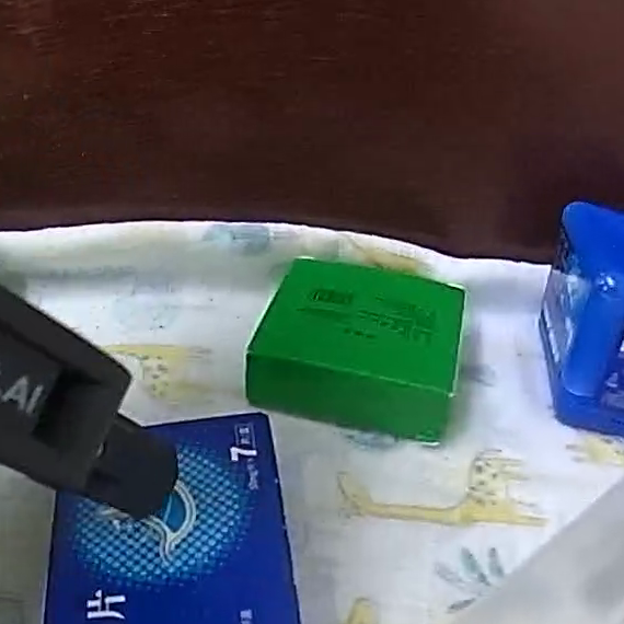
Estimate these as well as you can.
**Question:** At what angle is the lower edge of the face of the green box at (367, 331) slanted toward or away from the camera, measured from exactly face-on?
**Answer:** 52 degrees toward

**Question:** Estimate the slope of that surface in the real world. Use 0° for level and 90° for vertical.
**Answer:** 3 degrees

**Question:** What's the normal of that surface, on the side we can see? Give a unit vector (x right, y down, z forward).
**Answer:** (0.01, -0.80, -0.60)

